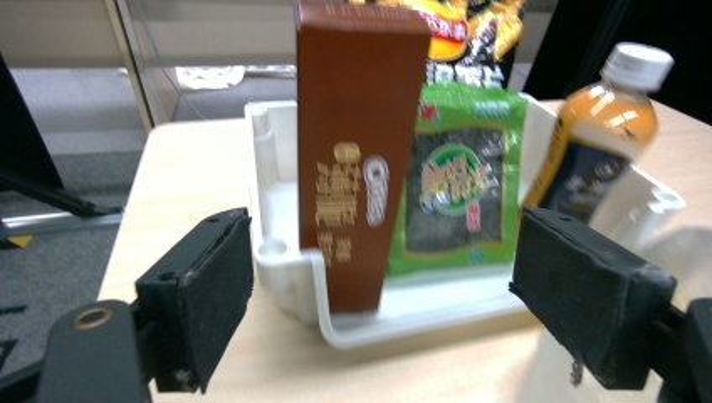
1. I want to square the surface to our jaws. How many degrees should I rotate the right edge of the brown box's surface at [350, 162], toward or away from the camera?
Turn it 8° toward the camera.
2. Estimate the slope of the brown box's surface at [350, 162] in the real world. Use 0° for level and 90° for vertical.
87°.
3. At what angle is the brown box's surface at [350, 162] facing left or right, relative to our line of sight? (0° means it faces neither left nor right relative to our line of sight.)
8° right.
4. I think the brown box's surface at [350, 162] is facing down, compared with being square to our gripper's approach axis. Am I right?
Yes.
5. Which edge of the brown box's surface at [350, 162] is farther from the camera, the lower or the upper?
The lower edge.
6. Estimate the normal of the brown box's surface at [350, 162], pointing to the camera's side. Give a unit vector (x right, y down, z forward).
(0.13, 0.59, -0.79)
